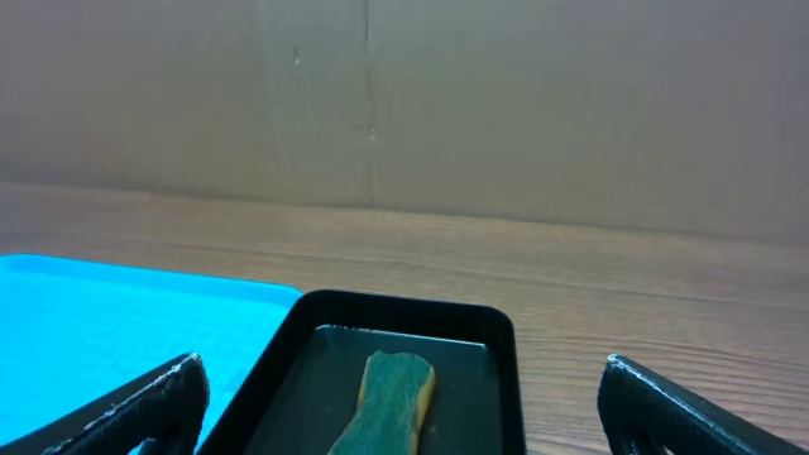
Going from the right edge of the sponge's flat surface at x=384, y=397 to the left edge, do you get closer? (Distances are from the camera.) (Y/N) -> N
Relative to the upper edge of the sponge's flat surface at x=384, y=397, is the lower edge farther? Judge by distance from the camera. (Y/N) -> N
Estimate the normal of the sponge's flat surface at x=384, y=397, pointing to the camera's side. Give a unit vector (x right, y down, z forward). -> (-0.14, -0.89, -0.43)
